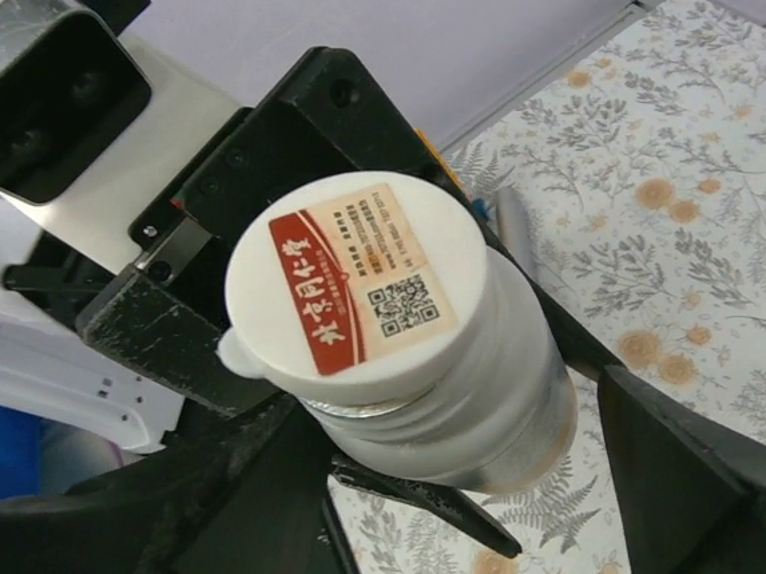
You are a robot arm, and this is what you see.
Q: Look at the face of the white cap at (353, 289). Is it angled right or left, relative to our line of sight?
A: left
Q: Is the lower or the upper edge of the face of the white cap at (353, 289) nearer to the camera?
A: the lower edge
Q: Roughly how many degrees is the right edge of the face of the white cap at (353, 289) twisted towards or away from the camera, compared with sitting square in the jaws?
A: away from the camera by 1 degree
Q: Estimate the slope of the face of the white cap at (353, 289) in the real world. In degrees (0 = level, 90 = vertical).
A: 21 degrees
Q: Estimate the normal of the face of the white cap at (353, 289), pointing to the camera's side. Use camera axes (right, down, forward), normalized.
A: (-0.13, -0.50, -0.85)
